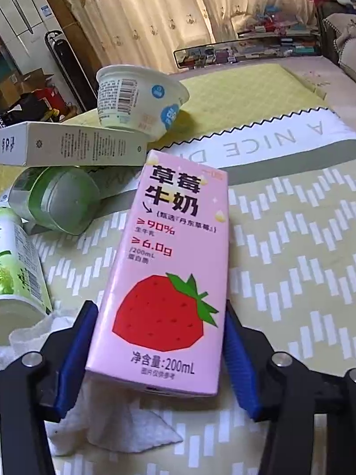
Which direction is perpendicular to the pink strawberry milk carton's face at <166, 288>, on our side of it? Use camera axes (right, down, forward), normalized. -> (0.26, -0.57, -0.78)
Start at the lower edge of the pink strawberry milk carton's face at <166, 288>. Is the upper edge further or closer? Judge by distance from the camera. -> Further.
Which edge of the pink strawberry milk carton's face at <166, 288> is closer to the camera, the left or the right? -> The left edge.
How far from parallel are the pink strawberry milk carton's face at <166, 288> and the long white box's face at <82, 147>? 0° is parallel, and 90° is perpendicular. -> 63°.
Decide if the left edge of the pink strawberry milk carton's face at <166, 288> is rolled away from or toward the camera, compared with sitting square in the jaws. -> Toward the camera.
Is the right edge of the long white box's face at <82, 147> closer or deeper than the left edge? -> Deeper.
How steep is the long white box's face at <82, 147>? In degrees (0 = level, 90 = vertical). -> 88°.
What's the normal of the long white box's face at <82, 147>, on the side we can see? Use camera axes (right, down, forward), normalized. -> (0.77, 0.32, -0.55)
